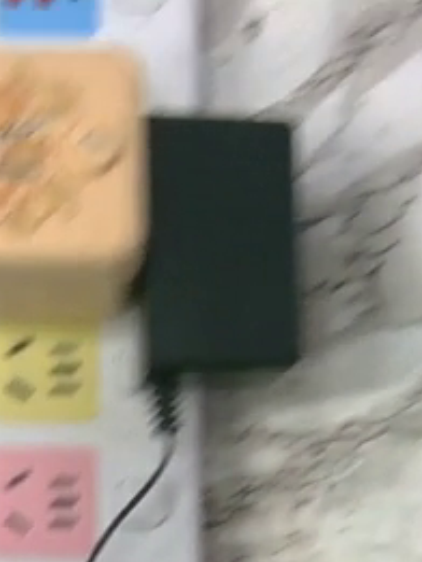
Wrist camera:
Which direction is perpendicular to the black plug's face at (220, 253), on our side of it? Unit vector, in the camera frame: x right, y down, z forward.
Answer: [0.12, -0.32, -0.94]
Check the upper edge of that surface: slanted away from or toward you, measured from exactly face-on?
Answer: Away
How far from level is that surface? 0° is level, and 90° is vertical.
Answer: 34°
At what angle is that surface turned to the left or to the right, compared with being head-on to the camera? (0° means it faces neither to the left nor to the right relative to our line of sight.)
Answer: Right by 8°
